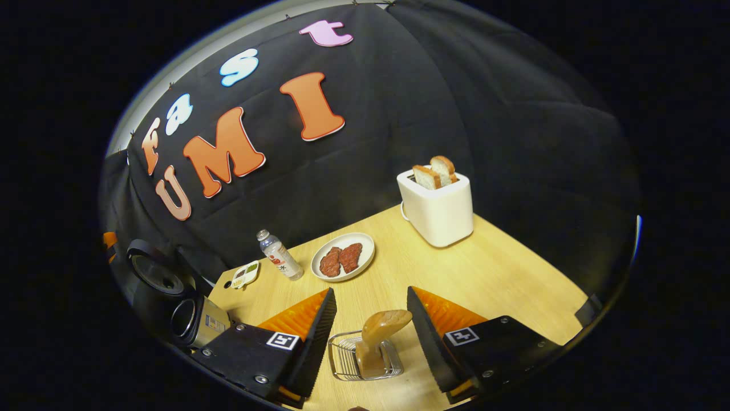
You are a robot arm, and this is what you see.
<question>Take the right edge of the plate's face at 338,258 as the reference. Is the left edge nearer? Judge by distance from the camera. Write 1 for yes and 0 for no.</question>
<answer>0</answer>
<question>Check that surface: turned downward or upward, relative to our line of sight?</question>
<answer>up</answer>
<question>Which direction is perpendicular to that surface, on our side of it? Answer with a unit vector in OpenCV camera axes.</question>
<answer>(-0.39, -0.83, -0.41)</answer>
